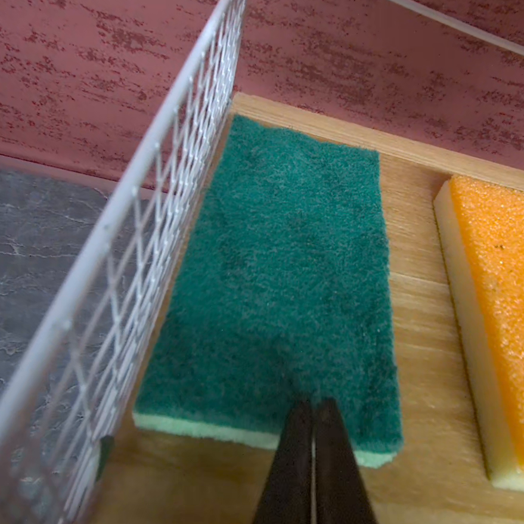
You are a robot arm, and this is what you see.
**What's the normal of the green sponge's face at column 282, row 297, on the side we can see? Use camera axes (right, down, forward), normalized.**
[0.16, -0.58, -0.80]

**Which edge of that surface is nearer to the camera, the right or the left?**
Left.

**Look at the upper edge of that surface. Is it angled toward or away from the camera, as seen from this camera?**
Away.

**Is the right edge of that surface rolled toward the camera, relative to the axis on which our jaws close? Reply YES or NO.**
NO

